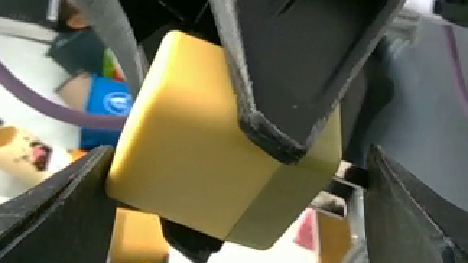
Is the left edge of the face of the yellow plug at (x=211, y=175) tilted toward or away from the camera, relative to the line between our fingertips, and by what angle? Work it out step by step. Normal (right, down, forward): (-0.10, 0.60, -0.79)
Line between the fingertips: (1.00, 0.00, -0.06)
Result: Away from the camera by 3 deg.
